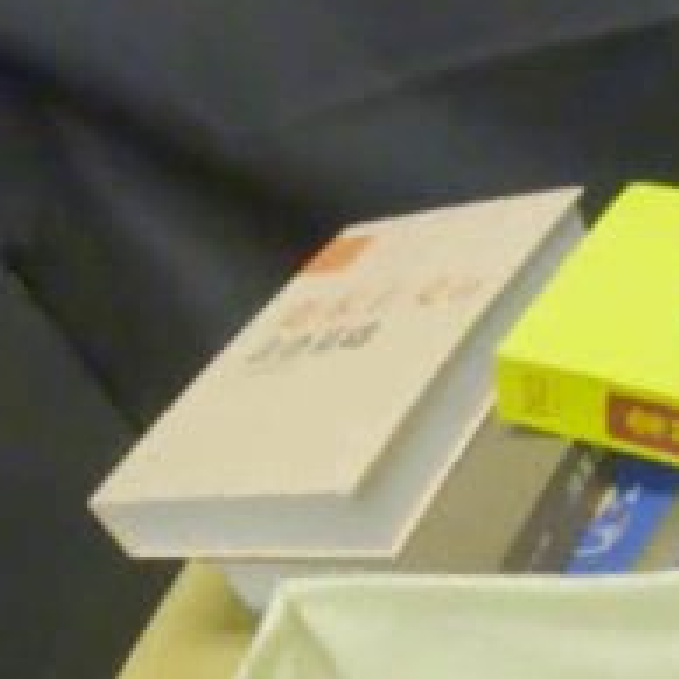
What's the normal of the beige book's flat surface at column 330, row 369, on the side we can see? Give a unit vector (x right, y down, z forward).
[-0.44, -0.81, -0.40]
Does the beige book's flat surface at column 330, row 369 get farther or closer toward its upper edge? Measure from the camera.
farther
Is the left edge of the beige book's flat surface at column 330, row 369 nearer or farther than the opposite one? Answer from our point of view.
farther
